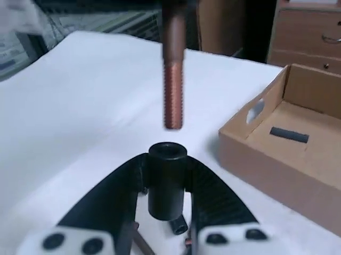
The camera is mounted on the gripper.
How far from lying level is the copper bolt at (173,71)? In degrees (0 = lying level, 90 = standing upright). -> 70°
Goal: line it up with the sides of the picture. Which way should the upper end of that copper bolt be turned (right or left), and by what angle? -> 0°
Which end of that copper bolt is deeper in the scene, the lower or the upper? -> Lower
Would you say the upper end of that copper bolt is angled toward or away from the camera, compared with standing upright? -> Away
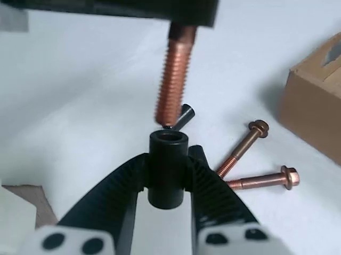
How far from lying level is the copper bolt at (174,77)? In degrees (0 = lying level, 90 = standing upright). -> 45°
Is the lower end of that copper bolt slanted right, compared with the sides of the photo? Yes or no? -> No
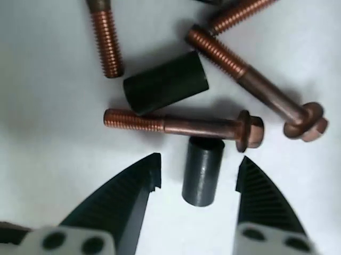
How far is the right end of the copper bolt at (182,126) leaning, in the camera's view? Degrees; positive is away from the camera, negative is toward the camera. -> -1
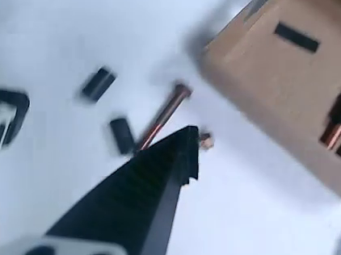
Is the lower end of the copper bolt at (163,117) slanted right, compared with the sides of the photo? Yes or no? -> No
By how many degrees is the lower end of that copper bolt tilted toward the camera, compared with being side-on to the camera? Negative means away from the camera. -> 6
